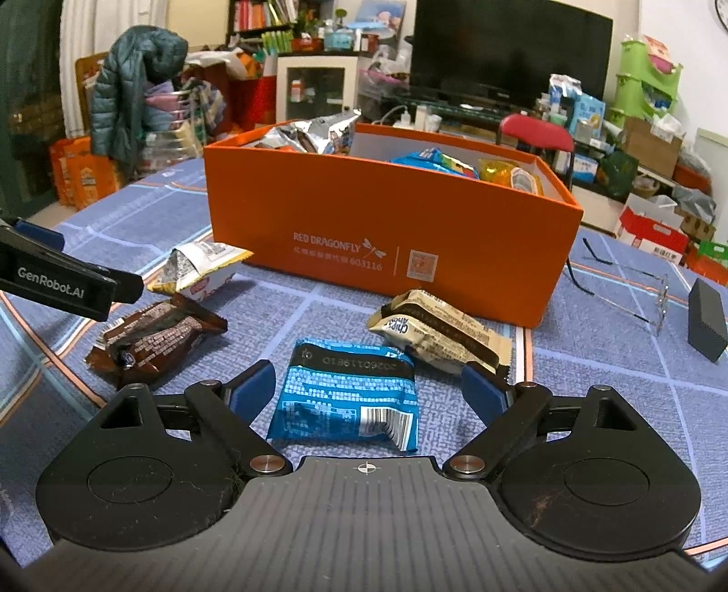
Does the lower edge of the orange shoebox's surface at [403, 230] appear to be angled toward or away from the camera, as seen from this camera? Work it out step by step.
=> Normal (right, down, forward): (-0.27, 0.58, -0.77)
Result: Away
